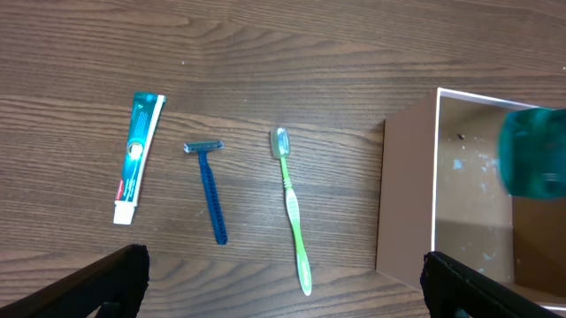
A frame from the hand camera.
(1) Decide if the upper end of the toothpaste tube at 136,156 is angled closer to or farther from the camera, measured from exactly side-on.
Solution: farther from the camera
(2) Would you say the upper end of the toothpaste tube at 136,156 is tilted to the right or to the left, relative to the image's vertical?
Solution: to the right
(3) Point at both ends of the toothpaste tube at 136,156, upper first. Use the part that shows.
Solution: 149,91 and 122,224
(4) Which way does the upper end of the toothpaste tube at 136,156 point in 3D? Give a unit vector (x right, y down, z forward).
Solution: [0.07, -0.96, 0.26]
